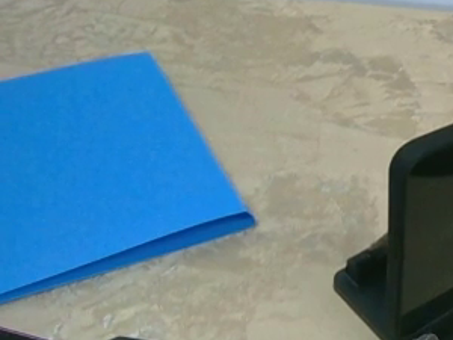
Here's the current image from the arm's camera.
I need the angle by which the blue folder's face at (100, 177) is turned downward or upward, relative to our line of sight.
39 degrees upward
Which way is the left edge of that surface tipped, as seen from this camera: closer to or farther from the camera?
farther from the camera
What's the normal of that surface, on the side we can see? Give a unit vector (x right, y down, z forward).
[-0.14, -0.62, -0.77]
